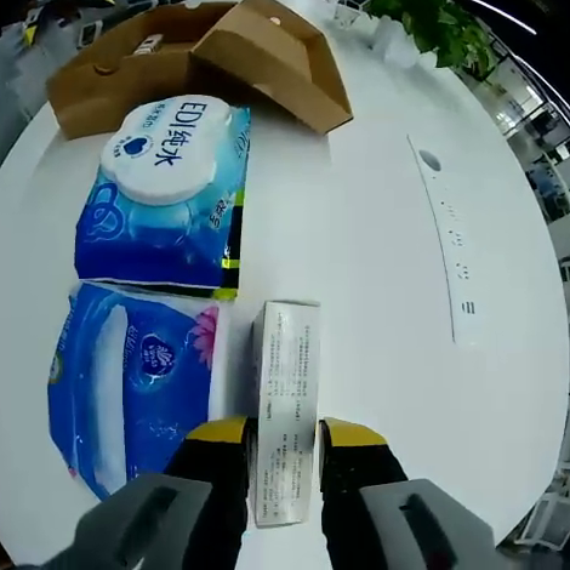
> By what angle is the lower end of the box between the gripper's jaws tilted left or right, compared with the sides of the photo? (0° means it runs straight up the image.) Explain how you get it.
Ends: lower (279, 528); upper (292, 301)
Result: 3° left
